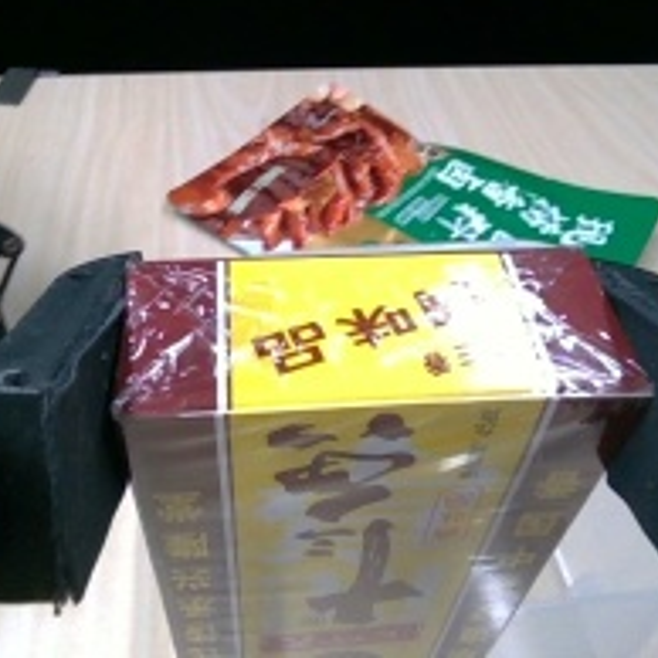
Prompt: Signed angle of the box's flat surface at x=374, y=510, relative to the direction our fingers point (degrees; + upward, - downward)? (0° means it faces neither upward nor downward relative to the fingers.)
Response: -24

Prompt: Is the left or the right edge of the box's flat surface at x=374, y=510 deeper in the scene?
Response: Right

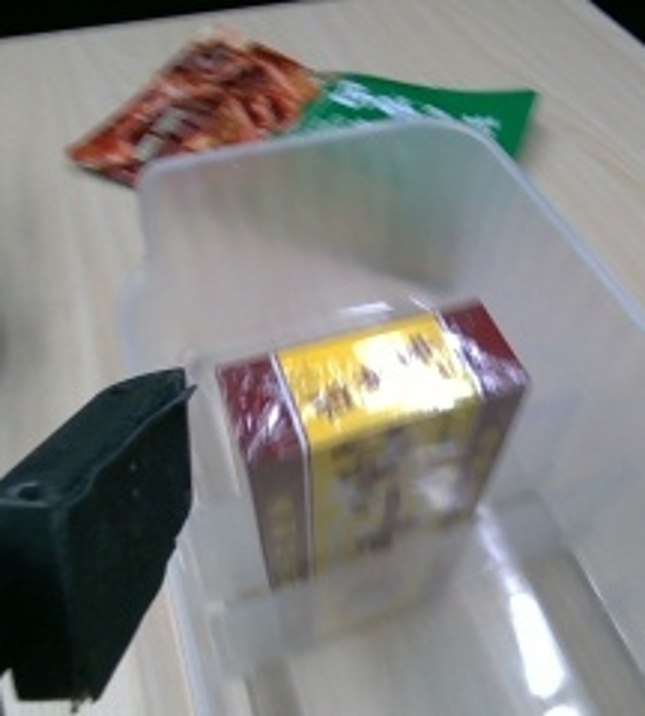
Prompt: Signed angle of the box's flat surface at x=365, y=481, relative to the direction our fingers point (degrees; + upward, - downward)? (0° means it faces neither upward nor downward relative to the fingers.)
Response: -32

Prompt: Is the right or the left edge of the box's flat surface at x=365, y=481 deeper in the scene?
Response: Right

